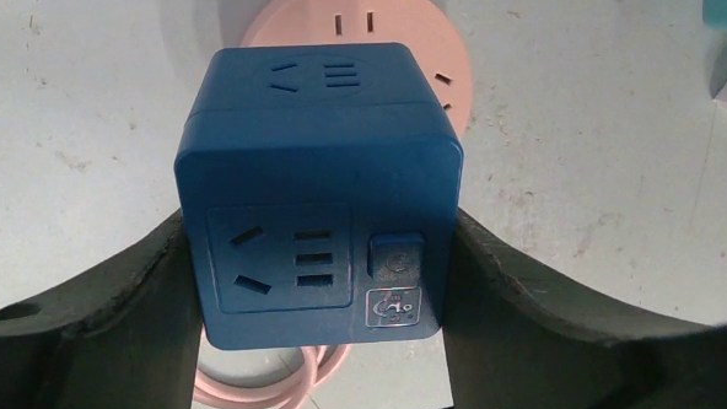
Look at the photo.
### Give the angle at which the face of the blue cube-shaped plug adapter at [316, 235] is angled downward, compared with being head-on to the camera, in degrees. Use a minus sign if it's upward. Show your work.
Normal (right, down, forward): [0.12, 0.52, -0.85]
Result: 35

